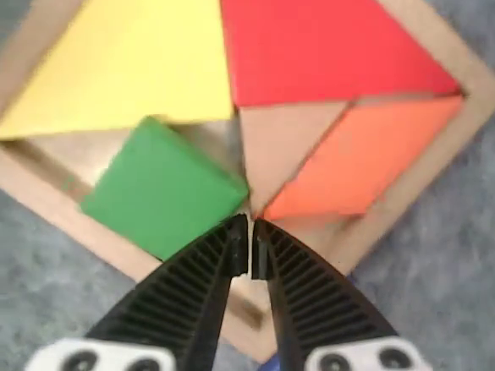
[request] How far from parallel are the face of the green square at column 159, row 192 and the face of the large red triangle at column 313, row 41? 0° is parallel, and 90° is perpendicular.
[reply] 5°
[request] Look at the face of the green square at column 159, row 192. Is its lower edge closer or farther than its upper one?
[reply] farther
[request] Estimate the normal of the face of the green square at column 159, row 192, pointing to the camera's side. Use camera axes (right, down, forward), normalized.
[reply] [0.02, 0.35, -0.94]
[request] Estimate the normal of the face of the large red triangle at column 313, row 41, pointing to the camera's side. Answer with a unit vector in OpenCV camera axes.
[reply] [0.02, 0.26, -0.97]
